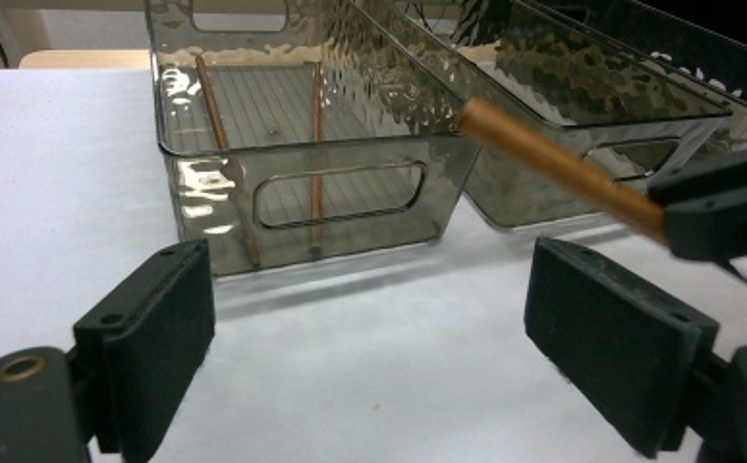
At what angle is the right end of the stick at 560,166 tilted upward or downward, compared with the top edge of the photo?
down by 30°

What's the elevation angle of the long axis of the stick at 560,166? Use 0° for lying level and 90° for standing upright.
15°

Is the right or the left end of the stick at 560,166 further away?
right

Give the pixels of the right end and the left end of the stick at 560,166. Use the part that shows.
676,233 and 462,109

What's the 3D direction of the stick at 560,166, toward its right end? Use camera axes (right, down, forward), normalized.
x=0.87, y=0.48, z=0.12

